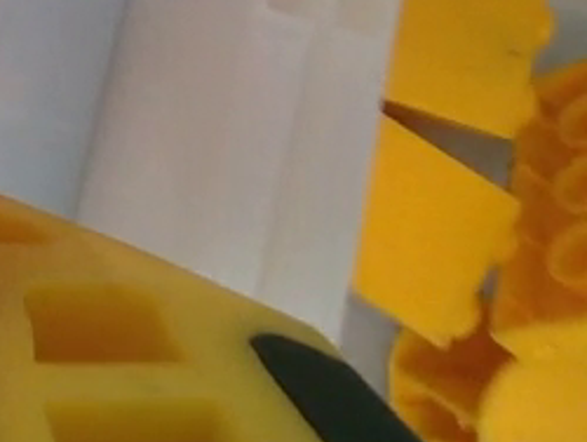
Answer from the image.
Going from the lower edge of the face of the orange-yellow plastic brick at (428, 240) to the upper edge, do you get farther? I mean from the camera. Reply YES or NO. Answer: NO
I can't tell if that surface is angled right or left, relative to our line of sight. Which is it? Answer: right
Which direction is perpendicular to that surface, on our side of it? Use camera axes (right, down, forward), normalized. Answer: x=0.40, y=0.18, z=-0.90
